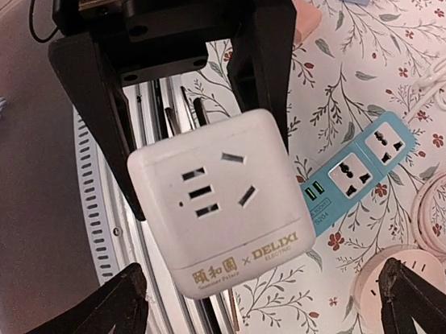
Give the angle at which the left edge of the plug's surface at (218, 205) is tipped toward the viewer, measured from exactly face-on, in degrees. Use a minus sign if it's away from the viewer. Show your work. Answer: Normal (right, down, forward): x=0.14, y=-0.06, z=-0.99
Result: 7
